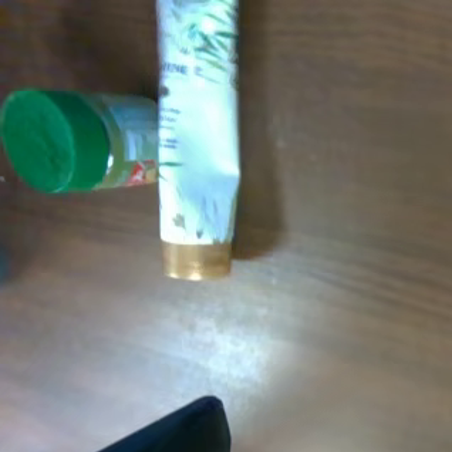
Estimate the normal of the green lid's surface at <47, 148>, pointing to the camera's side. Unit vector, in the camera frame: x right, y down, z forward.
[-0.65, 0.20, -0.73]
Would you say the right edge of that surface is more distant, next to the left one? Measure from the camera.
No
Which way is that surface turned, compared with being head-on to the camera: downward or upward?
Downward
